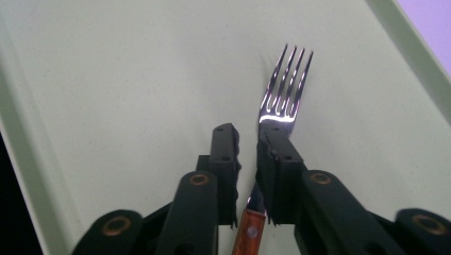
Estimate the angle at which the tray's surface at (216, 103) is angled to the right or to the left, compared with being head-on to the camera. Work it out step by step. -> Normal (right, down, forward): [0.04, -0.19, -0.98]
Result: 0°.
